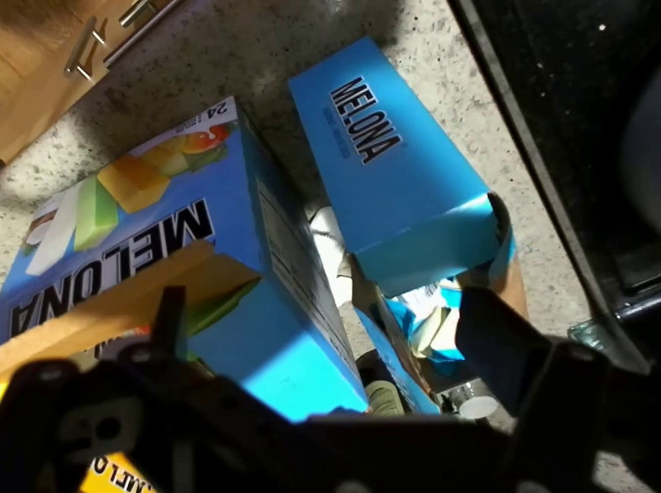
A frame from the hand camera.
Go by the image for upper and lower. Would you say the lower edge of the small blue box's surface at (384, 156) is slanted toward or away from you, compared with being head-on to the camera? toward me
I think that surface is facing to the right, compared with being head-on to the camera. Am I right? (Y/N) N
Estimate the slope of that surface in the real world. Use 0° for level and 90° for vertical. 90°
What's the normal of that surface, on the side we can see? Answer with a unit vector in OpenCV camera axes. (-0.40, -0.64, -0.66)
